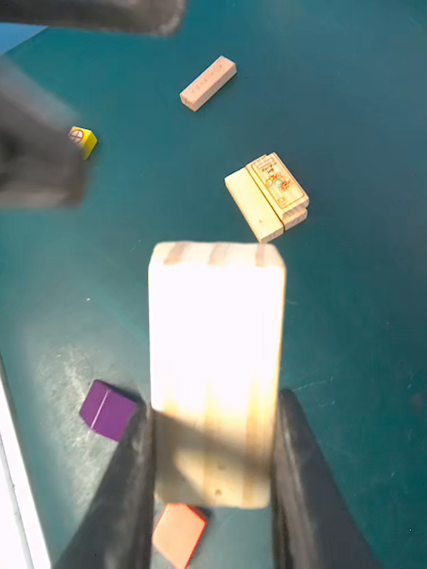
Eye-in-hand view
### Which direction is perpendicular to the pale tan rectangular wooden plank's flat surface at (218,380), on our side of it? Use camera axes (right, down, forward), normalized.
[-0.01, 0.36, -0.93]

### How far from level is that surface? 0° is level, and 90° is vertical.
41 deg

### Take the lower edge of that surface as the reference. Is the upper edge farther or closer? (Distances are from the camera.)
closer

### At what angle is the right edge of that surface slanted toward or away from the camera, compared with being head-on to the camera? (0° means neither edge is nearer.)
0 deg

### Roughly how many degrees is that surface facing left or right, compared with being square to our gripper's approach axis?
4 deg left

